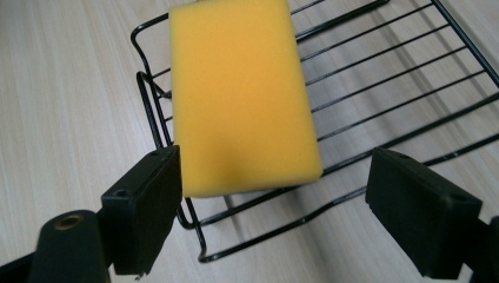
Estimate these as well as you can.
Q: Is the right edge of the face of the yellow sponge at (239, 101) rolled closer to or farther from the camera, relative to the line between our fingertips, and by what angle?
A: 9 degrees closer to the camera
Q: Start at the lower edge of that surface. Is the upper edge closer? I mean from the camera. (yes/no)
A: No
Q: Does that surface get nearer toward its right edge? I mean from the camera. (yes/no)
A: Yes
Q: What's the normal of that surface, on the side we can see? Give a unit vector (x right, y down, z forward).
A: x=-0.14, y=-0.25, z=-0.96
